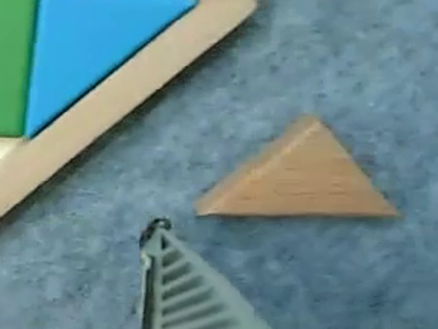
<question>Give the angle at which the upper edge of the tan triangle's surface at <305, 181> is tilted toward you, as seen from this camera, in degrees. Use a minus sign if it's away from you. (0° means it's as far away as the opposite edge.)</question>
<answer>22</answer>
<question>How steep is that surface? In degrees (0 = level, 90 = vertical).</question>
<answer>3 degrees</answer>
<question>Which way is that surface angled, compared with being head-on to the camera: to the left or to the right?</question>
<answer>right</answer>
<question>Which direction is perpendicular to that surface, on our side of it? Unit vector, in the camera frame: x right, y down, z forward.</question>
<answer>[0.24, 0.33, -0.91]</answer>
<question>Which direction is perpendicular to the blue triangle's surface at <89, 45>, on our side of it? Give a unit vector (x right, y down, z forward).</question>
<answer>[0.28, 0.29, -0.92]</answer>
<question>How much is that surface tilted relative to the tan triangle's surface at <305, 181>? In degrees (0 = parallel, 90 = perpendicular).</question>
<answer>3 degrees</answer>
